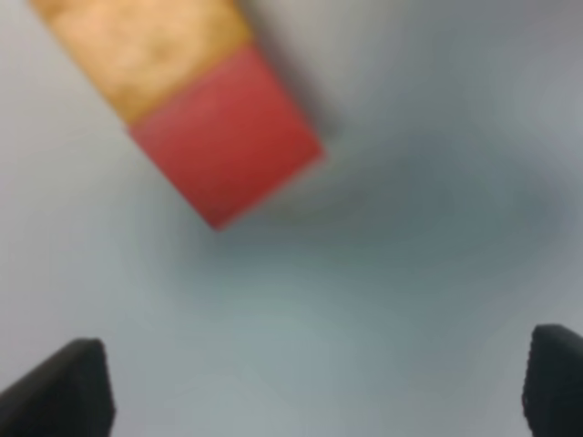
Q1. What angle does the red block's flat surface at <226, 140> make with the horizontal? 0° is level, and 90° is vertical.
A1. 3°

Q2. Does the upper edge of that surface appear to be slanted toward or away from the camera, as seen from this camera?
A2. Toward

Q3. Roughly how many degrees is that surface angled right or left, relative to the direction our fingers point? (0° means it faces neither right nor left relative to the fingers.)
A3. Right by 3°

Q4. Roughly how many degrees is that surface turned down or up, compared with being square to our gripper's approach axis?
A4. 0°

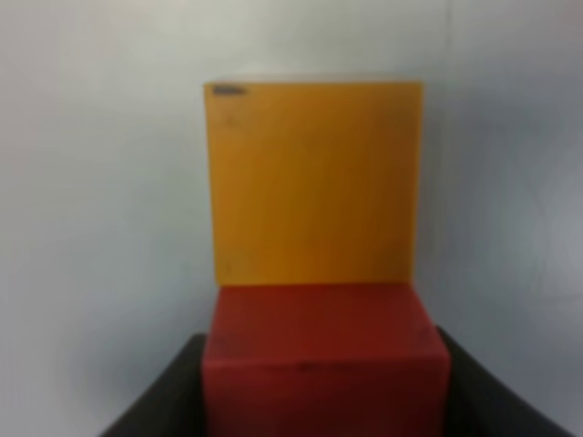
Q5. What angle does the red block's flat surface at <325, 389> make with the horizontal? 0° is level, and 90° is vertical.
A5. 1°

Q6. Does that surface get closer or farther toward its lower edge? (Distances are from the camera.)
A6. Farther

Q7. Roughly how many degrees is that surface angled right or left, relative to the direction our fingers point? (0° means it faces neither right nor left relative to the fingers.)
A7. 0°

